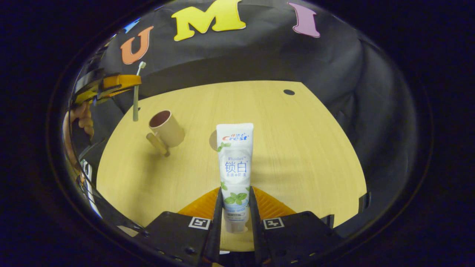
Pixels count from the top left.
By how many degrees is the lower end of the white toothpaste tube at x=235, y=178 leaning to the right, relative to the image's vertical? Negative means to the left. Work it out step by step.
Ends: lower x=237, y=232; upper x=233, y=123
Result: 2
